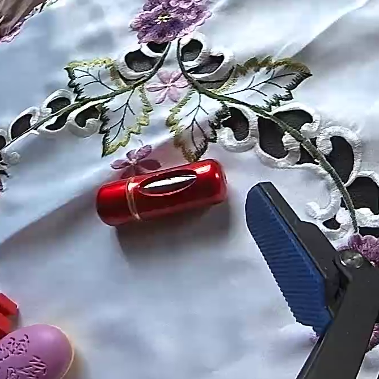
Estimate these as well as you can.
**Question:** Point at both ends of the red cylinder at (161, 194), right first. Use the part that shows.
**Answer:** (224, 175) and (97, 211)

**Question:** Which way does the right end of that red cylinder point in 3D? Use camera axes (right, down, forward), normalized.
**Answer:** x=0.95, y=-0.27, z=-0.15

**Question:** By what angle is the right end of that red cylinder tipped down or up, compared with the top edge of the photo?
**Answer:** 16° up.

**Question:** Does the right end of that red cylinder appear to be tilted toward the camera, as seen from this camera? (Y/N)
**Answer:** Y

